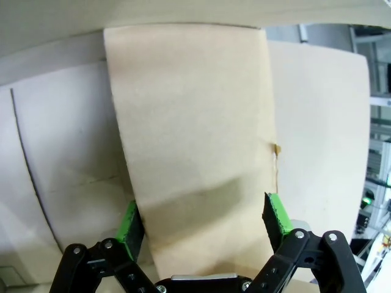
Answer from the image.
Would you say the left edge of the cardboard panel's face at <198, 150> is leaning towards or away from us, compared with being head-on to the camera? Towards.
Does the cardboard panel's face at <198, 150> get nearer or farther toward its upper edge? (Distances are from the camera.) Nearer.
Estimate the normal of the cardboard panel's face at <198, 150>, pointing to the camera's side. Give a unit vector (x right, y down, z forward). x=0.43, y=0.17, z=-0.89
